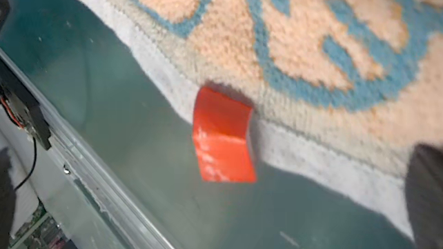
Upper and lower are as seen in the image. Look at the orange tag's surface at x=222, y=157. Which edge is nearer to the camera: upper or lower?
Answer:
Upper
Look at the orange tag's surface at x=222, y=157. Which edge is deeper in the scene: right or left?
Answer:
Left
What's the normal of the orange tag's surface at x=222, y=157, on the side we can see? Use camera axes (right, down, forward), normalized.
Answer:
x=-0.38, y=0.80, z=-0.47
